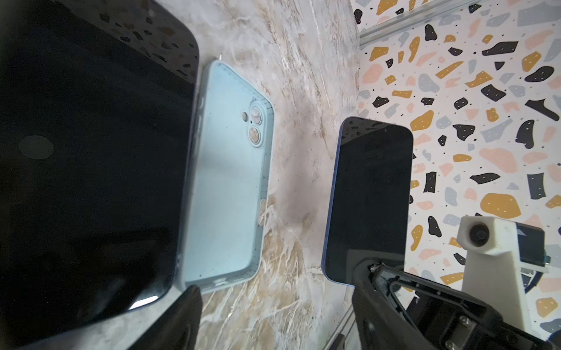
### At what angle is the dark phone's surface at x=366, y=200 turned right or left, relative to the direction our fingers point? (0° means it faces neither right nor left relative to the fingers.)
right by 1 deg

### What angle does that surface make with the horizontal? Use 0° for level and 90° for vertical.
55 deg

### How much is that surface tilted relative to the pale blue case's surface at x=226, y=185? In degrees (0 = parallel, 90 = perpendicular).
56 deg

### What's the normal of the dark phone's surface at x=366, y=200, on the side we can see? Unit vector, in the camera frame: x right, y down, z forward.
x=0.04, y=-0.19, z=-0.98

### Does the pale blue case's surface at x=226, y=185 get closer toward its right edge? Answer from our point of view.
no

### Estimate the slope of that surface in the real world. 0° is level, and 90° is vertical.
1 deg

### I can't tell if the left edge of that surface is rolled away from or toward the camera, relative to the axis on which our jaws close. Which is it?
toward the camera

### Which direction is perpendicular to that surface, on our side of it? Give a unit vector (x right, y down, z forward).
x=0.85, y=-0.03, z=-0.53

